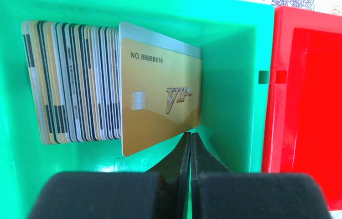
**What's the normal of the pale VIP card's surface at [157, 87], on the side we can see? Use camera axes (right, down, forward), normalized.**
[0.80, 0.13, -0.59]

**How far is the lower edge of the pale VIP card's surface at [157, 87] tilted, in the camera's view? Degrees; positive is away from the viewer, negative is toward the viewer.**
6

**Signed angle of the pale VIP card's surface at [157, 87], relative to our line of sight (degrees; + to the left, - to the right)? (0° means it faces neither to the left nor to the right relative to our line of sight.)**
-49

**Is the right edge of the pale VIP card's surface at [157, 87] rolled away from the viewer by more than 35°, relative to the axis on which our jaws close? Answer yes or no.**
Yes

